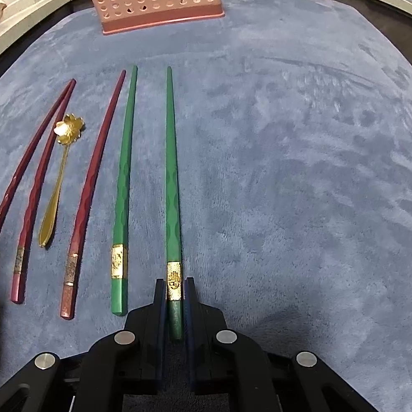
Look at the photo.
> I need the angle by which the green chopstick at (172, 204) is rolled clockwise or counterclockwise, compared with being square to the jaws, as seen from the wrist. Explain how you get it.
Ends: upper (169, 67); lower (176, 341)
Axis, lower to upper (right, down, forward): (-0.09, -0.84, 0.53)
Fingers: (-0.12, -0.19, 0.98)
Result: 2° counterclockwise
